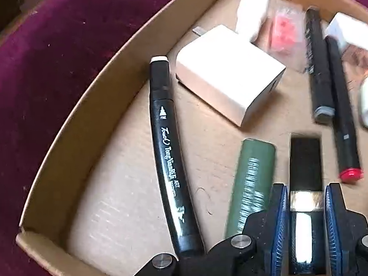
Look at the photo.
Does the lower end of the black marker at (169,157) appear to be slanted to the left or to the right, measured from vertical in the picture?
Right
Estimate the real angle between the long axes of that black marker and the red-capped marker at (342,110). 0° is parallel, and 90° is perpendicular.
22 degrees
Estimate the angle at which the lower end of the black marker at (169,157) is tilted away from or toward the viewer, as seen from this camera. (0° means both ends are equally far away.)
27 degrees toward
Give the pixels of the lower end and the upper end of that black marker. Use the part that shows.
(193,256) and (158,56)
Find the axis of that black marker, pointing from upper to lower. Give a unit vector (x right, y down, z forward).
[0.17, 0.87, -0.45]
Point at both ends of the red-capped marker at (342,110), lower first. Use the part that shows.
(351,184) and (331,35)
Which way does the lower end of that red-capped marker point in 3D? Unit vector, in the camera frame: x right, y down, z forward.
[-0.21, 0.86, -0.46]
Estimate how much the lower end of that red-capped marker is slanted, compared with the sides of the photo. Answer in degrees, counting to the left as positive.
-8
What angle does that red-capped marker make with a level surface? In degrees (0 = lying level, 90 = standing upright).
1 degree
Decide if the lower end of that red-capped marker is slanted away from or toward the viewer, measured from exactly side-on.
Toward
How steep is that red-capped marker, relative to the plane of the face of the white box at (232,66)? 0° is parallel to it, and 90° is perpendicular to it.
0 degrees
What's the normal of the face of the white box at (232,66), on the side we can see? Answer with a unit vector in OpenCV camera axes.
[0.03, -0.46, -0.89]
